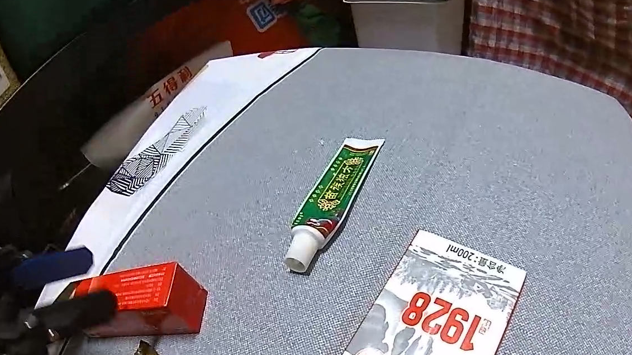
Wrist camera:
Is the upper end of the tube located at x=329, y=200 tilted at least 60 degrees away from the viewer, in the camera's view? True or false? False
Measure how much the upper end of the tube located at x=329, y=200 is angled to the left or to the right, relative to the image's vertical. 31 degrees to the right
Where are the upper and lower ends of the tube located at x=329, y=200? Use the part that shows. x=372, y=133 and x=290, y=270
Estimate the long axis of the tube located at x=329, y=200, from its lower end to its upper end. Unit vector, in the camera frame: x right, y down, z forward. (0.40, -0.58, 0.71)
